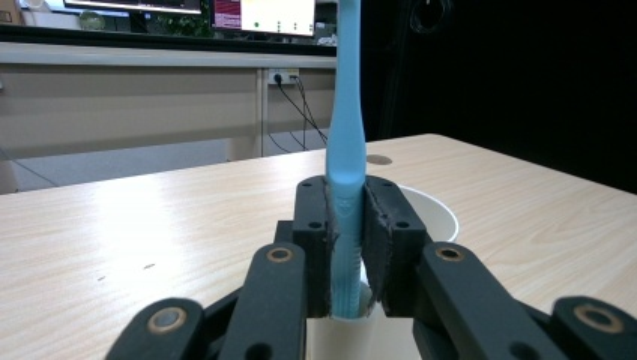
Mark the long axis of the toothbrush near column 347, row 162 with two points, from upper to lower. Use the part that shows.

column 347, row 0 and column 347, row 317

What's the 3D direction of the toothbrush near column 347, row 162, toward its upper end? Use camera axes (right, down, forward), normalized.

x=-0.01, y=-1.00, z=-0.10

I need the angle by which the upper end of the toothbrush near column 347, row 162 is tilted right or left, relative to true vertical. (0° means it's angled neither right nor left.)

Left by 7 degrees.

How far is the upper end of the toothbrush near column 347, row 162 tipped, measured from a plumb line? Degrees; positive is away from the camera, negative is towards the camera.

18

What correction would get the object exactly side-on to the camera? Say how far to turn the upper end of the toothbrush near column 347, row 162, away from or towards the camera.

Turn it away from the camera by 3 degrees.

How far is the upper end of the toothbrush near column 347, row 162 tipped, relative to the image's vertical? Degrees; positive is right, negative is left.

0

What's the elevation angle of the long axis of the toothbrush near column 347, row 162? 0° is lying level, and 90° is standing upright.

71 degrees.

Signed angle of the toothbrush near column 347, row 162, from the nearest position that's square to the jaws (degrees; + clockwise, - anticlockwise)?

-1

